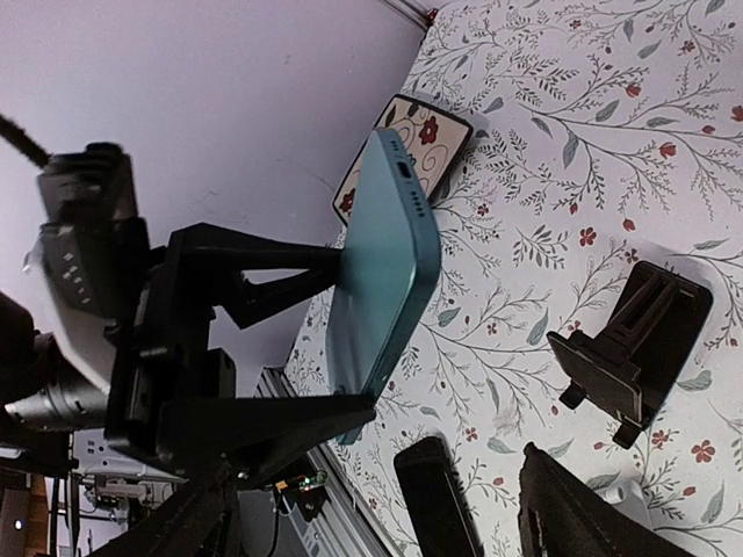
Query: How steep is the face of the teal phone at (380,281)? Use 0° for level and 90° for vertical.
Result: 25°
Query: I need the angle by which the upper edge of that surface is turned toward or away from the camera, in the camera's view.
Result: 2° away
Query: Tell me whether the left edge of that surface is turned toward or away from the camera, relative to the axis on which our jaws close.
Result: Away
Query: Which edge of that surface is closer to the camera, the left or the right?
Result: Right
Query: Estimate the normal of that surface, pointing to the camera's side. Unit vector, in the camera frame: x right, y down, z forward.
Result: (-0.96, -0.01, -0.27)
